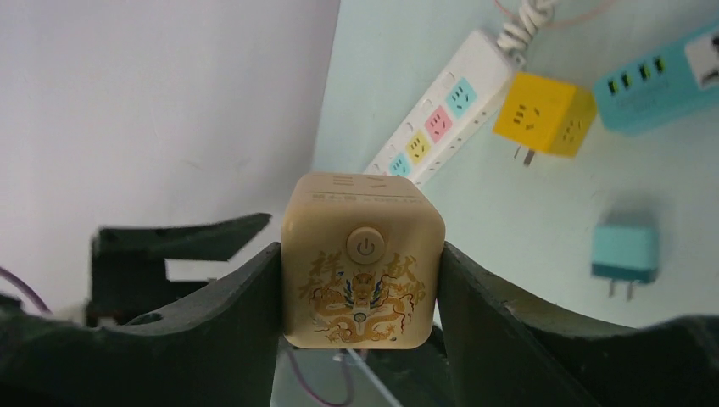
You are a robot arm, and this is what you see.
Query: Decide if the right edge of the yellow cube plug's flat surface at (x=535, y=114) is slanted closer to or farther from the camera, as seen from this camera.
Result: Closer
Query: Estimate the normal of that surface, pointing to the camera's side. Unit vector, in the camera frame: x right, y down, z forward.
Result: [-0.80, 0.00, -0.60]
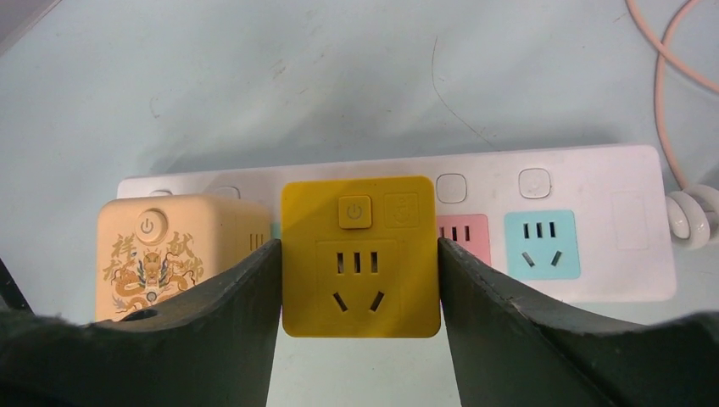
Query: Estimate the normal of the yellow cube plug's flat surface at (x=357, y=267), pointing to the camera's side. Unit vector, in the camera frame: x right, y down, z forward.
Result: [-0.10, -0.13, -0.99]
